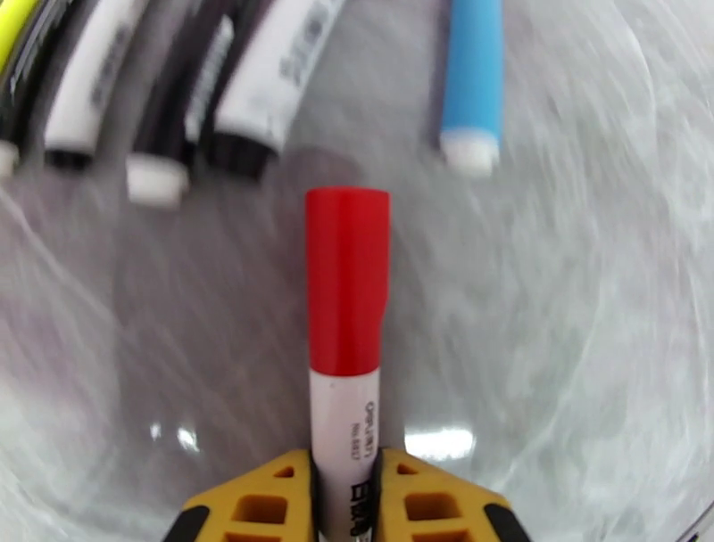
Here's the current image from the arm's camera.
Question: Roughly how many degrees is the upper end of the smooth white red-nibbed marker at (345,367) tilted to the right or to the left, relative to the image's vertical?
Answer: to the right by 2 degrees

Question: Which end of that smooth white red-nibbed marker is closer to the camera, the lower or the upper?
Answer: the upper end

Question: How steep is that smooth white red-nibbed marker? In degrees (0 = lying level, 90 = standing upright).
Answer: 2 degrees

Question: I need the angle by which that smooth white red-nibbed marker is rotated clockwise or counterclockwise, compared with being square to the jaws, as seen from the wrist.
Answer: clockwise by 1 degree

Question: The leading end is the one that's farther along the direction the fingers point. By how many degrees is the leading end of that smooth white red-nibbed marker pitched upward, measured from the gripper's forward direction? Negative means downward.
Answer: 70

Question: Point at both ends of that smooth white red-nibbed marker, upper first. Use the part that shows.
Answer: (350,187) and (340,541)

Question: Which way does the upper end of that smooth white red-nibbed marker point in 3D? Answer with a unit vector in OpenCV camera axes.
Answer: (0.03, -0.99, -0.10)

